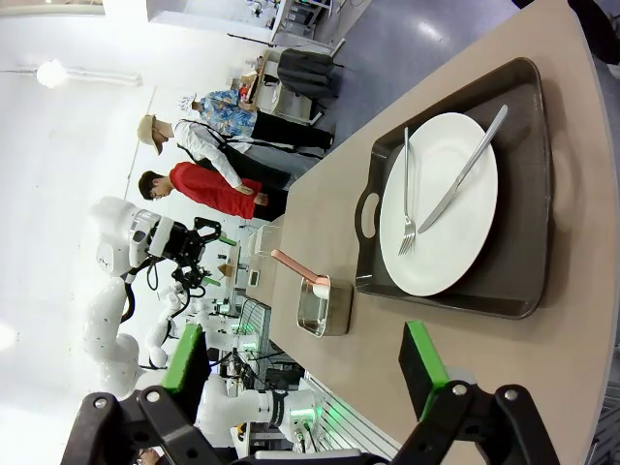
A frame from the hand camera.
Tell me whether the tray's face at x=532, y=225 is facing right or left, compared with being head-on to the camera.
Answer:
Left
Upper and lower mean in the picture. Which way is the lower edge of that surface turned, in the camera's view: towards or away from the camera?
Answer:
Towards
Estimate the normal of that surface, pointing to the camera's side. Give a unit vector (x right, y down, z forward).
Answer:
x=-0.90, y=-0.18, z=-0.39
